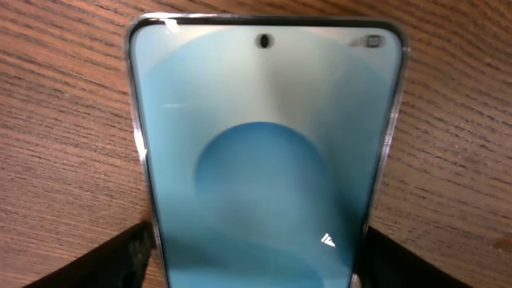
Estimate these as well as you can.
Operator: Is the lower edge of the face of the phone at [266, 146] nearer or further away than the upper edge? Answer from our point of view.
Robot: Further away
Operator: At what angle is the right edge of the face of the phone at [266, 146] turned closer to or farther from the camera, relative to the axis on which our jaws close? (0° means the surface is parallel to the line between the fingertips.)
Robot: Closer by 1°
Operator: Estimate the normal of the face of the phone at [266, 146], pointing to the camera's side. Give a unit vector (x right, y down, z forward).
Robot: (-0.02, 0.34, -0.94)
